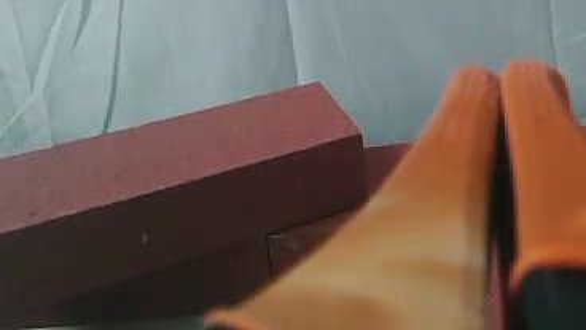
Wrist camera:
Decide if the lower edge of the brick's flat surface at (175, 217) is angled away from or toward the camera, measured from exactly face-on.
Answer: away
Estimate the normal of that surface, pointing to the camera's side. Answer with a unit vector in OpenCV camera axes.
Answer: [0.22, 0.37, -0.90]
